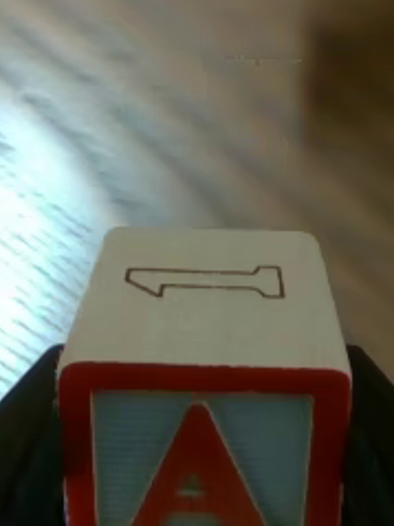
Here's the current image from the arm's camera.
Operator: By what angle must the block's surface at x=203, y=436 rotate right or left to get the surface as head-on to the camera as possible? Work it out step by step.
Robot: Normal (right, down, forward): x=-0.01, y=0.37, z=-0.93
Result: 0 degrees
